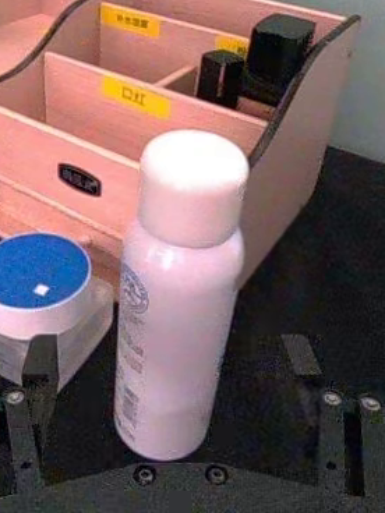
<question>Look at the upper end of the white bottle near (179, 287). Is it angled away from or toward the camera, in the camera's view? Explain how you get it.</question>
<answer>Ends: upper (195, 130); lower (162, 460)
Axis, lower to upper (right, down, forward): (0.09, -0.80, -0.59)
Result: toward</answer>
